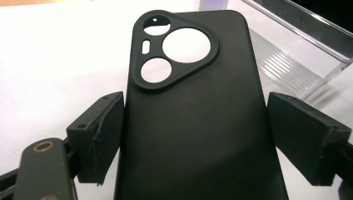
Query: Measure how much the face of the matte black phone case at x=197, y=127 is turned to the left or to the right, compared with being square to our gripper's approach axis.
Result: 5° left.
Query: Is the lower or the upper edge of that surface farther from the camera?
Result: Upper.
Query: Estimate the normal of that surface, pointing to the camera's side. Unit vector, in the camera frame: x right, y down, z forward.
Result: x=-0.07, y=-0.37, z=-0.93
